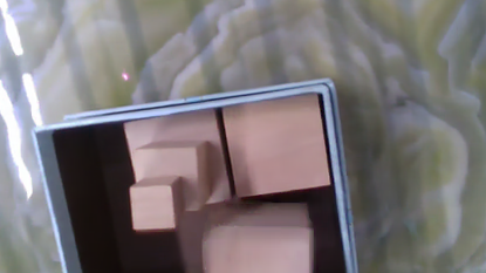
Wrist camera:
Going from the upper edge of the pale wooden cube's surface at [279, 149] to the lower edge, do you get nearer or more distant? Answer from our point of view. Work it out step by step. Normal (right, down, forward): x=-0.14, y=0.16, z=-0.98
Result: more distant
